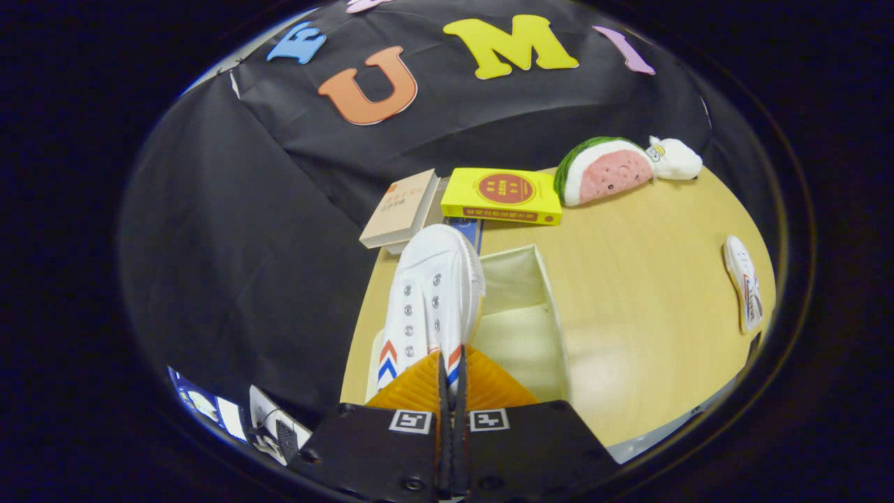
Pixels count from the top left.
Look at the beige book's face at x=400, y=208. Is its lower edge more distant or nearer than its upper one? Nearer.
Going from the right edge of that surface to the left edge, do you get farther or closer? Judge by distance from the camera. Farther.
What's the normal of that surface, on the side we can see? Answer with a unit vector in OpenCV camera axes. x=-0.44, y=-0.58, z=-0.68
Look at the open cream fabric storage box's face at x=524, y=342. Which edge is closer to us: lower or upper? Lower.
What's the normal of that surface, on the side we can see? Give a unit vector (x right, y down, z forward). x=-0.42, y=-0.56, z=-0.71
